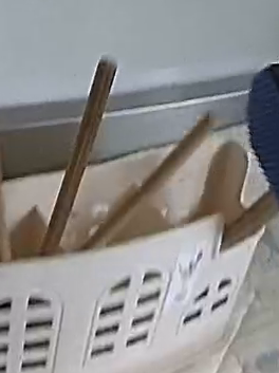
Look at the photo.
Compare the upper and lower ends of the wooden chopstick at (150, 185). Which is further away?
The lower end.
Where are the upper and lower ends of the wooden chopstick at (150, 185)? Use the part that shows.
(213, 118) and (84, 249)
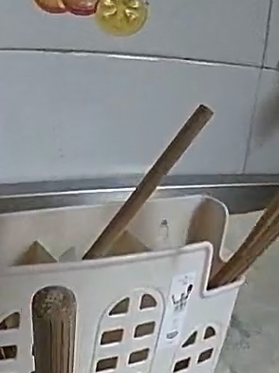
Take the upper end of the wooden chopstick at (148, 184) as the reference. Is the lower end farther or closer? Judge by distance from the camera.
Farther.
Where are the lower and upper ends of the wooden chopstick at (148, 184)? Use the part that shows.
(89, 262) and (207, 106)
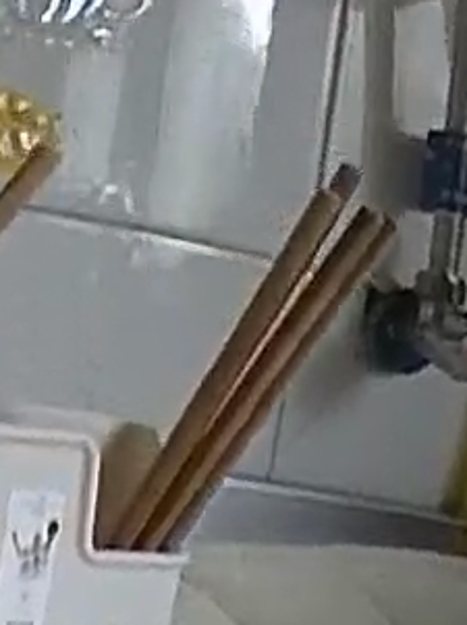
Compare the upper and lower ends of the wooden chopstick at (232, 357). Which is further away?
The lower end.
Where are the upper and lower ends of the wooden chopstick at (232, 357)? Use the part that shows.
(352, 166) and (111, 552)
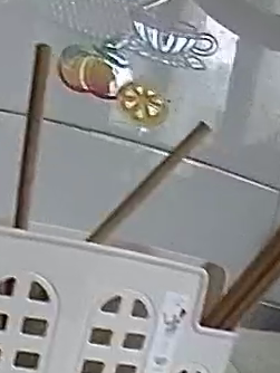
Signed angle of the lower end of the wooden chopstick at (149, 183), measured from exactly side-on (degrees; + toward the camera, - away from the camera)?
3
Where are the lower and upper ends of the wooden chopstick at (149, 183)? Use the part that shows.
(91, 242) and (208, 125)
